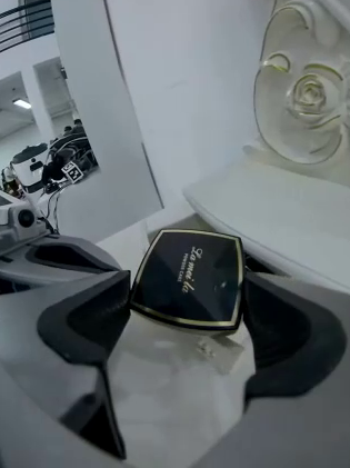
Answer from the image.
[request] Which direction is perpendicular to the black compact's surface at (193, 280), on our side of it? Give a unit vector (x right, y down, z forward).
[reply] x=-0.12, y=-0.60, z=-0.79
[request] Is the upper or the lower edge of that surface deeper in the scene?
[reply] Upper
